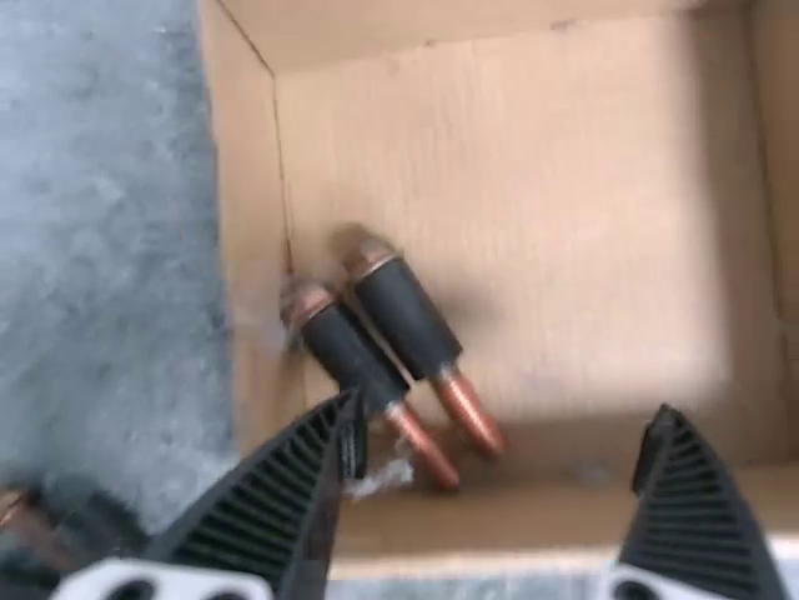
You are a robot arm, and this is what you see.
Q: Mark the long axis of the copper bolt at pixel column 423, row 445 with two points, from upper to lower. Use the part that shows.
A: column 392, row 404 and column 456, row 489
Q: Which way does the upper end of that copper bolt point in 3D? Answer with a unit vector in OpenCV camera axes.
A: x=-0.60, y=-0.80, z=-0.06
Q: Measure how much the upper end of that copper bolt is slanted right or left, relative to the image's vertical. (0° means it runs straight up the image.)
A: Left by 37 deg
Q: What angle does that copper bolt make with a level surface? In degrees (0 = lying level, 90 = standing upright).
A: 9 deg
